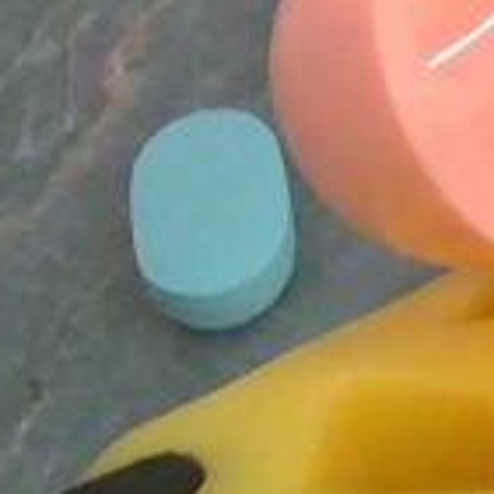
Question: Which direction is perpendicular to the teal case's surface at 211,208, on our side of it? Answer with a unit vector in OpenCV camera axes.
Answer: x=-0.16, y=-0.52, z=-0.84

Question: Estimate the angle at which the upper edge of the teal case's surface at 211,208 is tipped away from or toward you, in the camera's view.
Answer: Away by 33°.

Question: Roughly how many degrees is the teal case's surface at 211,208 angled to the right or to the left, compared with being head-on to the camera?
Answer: Left by 12°.

